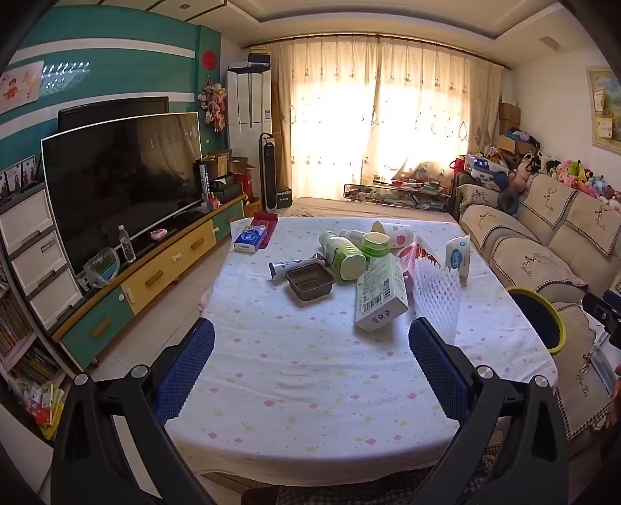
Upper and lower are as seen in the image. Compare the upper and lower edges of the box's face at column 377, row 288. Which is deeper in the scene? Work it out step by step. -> Normal (right, down, forward): [-0.73, -0.65, -0.19]
Result: The upper edge
